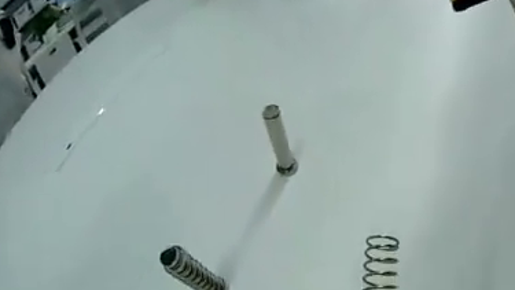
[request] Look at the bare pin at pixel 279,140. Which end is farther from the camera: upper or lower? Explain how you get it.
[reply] Ends: upper 268,104; lower 290,175
Axis, lower to upper (right, down, forward): (-0.27, -0.67, -0.69)
Result: lower
